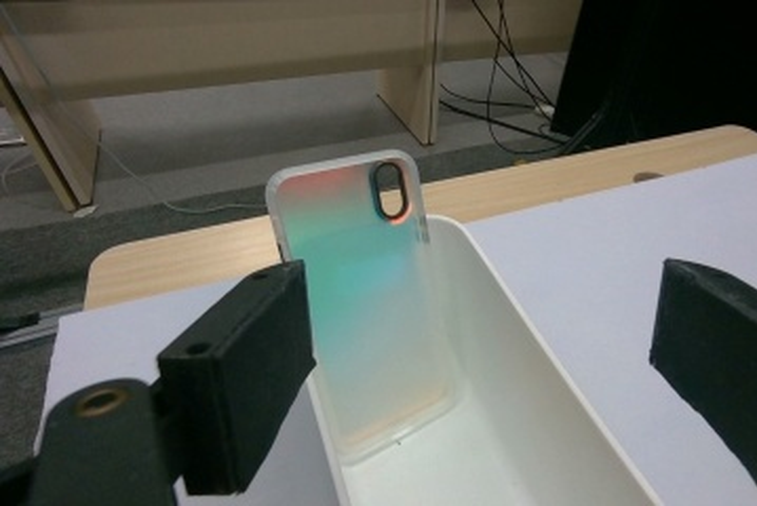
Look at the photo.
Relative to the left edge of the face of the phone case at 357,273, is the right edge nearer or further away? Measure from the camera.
further away
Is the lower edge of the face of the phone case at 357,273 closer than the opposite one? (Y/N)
N
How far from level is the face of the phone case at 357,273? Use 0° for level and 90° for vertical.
70°
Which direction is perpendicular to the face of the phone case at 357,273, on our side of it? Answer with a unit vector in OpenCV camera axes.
(0.42, 0.28, -0.86)
